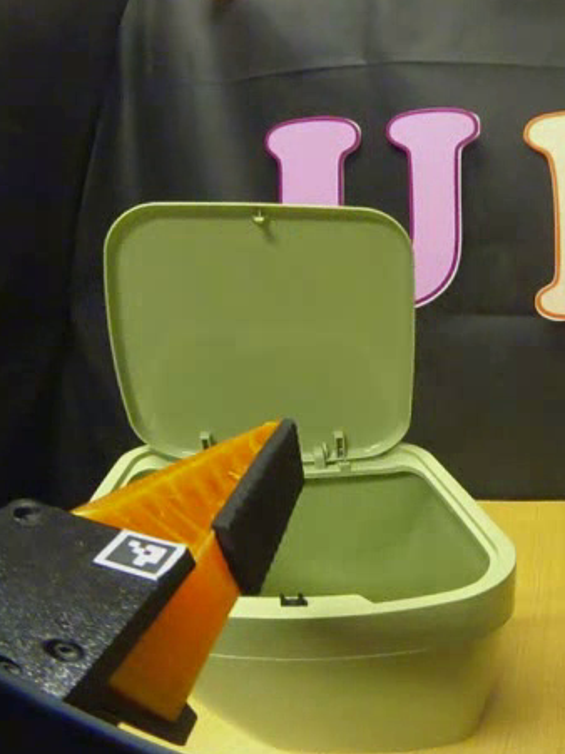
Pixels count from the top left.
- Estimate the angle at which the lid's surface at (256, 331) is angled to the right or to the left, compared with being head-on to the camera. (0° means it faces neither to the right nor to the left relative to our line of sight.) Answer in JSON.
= {"direction": "right", "degrees": 1}
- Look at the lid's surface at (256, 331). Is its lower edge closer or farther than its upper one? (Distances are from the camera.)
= Farther
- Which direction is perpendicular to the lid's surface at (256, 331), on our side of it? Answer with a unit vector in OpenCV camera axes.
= [0.06, 0.41, -0.91]
